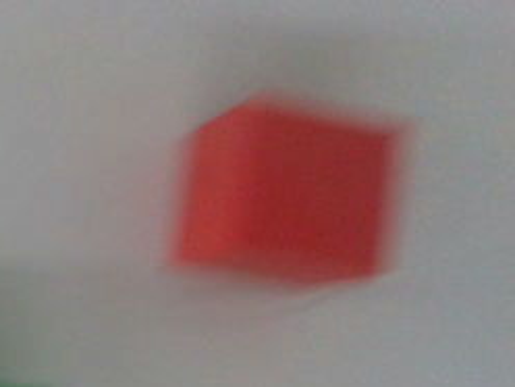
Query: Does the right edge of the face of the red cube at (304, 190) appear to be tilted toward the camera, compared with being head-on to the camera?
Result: Nope.
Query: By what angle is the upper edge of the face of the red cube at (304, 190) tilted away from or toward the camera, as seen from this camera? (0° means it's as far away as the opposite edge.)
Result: Away from the camera by 2°.
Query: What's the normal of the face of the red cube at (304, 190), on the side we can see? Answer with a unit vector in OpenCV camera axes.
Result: x=0.25, y=-0.04, z=-0.97
